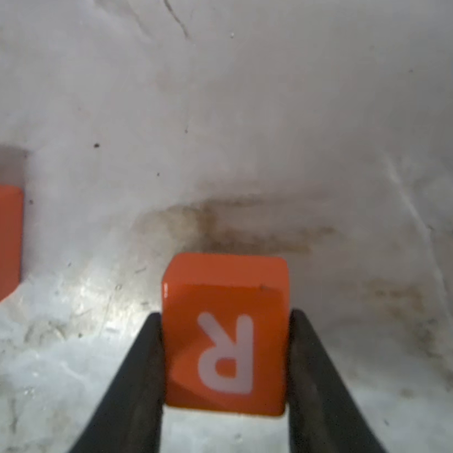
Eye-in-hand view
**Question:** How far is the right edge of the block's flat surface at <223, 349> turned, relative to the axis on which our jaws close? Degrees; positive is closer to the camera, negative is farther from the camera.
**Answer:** 3

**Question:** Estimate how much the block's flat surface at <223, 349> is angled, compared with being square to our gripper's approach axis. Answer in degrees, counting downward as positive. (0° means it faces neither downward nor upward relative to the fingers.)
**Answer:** -23

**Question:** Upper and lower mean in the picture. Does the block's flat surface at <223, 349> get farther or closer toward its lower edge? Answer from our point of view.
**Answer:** Farther

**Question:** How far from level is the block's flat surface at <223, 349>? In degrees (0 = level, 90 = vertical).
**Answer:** 4°

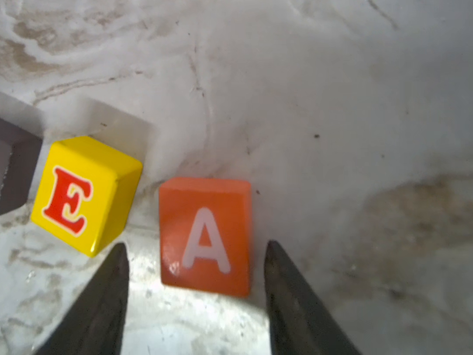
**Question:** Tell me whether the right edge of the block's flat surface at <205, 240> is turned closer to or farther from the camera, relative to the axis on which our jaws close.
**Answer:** Closer to the camera

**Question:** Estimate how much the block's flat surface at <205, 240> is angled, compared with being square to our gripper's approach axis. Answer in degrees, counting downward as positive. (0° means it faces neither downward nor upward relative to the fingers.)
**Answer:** -28

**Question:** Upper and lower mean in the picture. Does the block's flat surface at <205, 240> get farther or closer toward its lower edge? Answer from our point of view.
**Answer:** Farther

